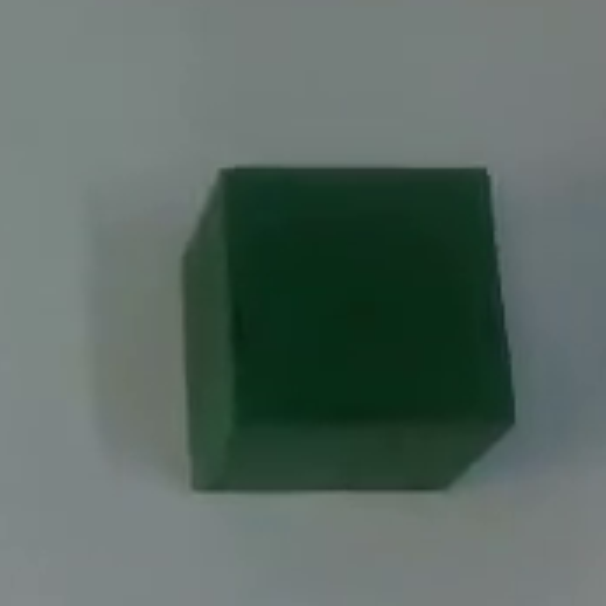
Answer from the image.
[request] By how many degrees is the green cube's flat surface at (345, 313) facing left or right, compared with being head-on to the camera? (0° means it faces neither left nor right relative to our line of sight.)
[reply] Right by 12°
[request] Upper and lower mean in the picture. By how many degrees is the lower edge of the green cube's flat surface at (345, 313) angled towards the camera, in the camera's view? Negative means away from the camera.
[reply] 20
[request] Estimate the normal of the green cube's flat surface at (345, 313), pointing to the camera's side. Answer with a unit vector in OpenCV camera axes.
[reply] [0.18, -0.34, -0.92]
